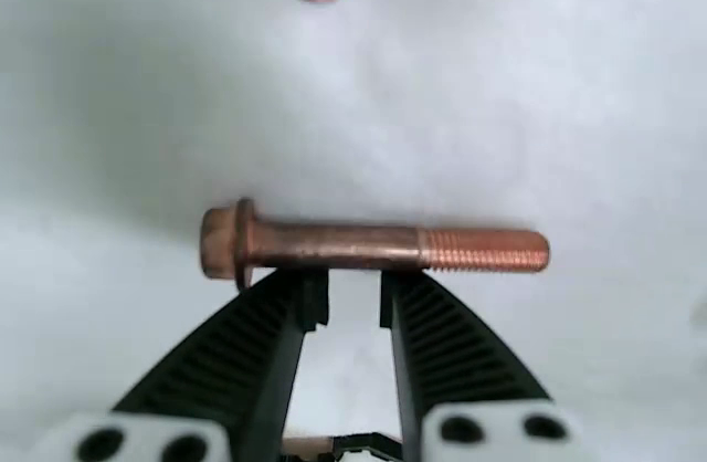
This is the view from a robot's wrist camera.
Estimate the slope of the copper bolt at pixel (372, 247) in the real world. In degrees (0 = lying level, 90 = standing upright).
4 deg.
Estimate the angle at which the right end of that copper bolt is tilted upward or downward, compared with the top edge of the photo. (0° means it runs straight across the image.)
Downward by 2 deg.
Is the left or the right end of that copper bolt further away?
The right end.
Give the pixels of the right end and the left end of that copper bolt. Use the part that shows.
(549, 253) and (199, 241)
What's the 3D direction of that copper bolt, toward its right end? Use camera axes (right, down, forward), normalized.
x=0.99, y=0.04, z=0.09
